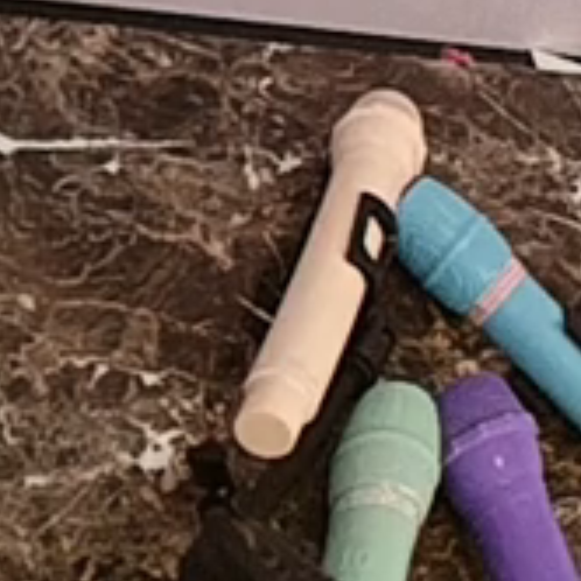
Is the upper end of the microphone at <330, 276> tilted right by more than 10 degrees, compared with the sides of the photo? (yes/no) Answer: yes
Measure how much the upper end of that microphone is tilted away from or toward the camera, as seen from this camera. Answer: 50 degrees away from the camera
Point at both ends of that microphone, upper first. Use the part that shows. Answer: <394, 91> and <255, 456>
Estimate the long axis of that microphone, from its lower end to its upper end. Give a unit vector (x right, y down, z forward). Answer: (0.26, -0.63, 0.73)
